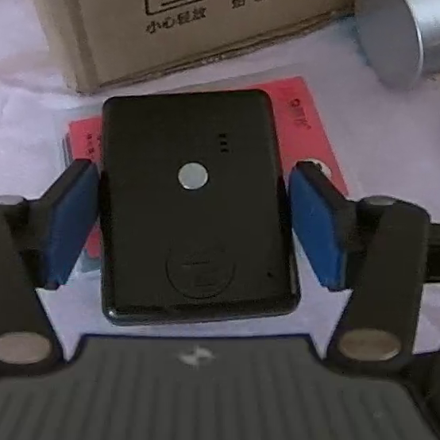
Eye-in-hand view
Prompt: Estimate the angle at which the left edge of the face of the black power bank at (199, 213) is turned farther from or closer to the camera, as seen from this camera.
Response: closer to the camera by 1 degree

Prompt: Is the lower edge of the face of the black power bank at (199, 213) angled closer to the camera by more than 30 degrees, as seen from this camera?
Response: no

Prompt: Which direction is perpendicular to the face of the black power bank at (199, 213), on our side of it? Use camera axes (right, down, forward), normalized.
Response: [0.05, -0.34, -0.94]

